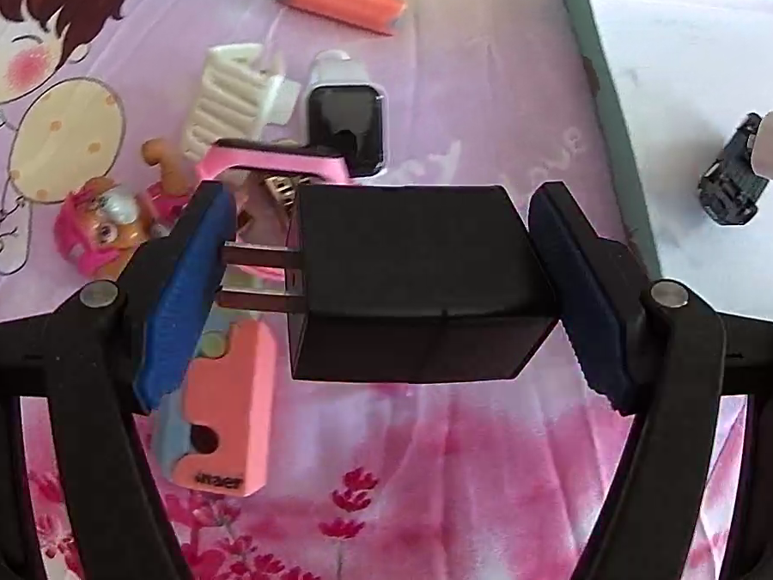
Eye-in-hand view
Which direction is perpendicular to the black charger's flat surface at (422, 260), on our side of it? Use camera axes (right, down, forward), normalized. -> x=0.11, y=-0.39, z=-0.91
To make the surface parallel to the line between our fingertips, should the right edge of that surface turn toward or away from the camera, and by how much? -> turn it toward the camera by 5°
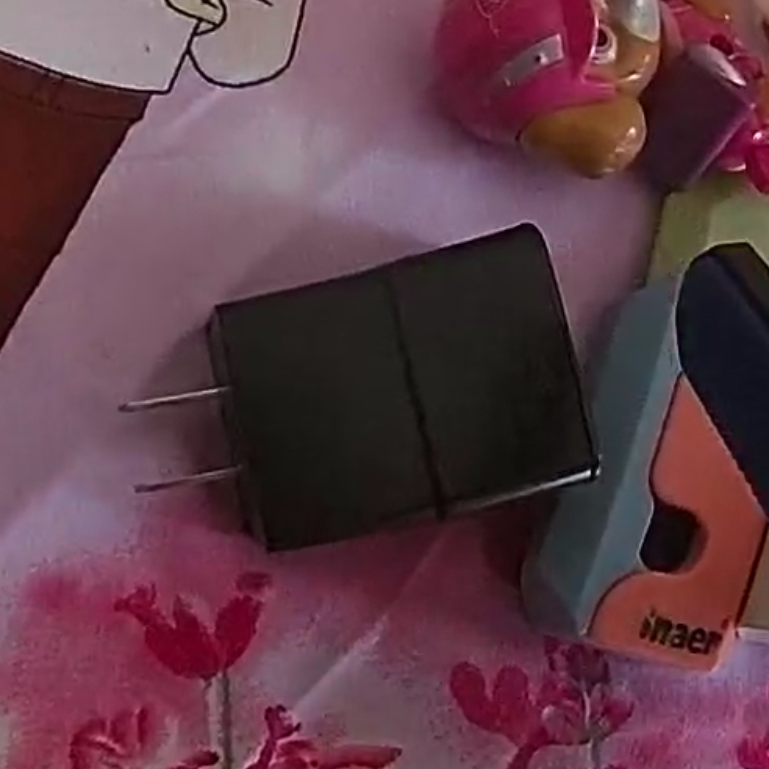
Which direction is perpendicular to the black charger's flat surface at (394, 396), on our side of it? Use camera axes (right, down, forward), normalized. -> x=0.19, y=-0.04, z=-0.98
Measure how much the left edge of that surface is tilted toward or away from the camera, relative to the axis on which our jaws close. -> toward by 4°
